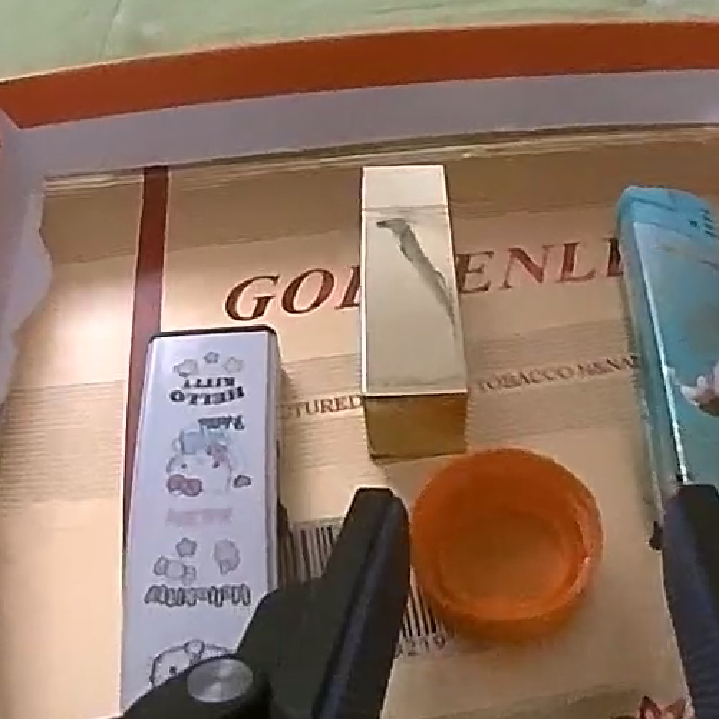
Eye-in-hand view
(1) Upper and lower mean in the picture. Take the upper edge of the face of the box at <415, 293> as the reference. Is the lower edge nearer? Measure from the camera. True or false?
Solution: true
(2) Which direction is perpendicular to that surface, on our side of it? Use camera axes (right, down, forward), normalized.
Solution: [-0.04, -0.62, -0.78]
